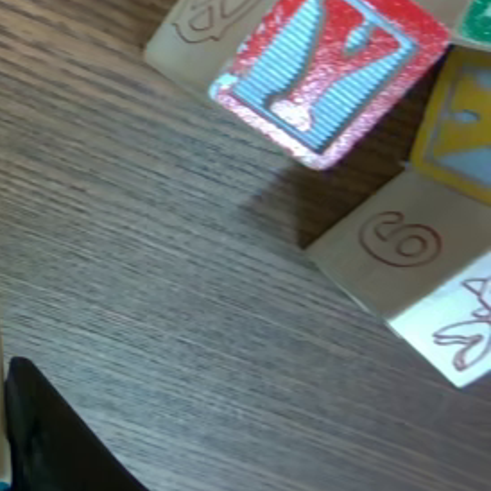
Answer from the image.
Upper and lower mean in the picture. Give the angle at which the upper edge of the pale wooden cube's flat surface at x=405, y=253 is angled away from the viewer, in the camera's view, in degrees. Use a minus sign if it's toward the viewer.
34
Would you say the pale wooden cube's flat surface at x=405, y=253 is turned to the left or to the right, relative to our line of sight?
Left.
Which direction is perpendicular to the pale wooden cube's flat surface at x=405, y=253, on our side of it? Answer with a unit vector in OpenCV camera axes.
(-0.51, -0.53, -0.68)
